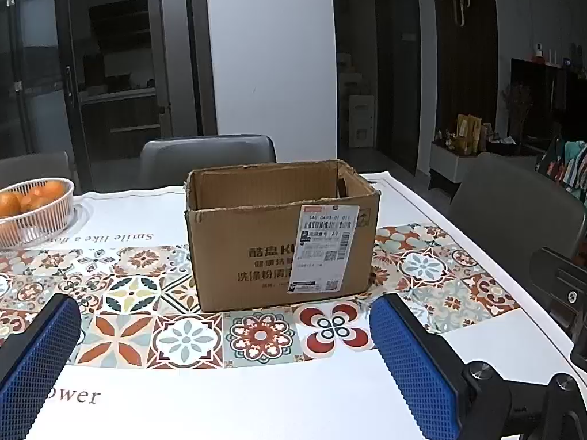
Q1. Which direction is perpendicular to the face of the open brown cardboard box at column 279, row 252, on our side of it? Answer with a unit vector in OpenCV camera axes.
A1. (0.23, 0.45, -0.86)

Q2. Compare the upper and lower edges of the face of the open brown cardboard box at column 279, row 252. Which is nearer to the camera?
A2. upper

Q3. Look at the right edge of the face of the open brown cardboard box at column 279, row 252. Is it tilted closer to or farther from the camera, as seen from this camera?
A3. farther

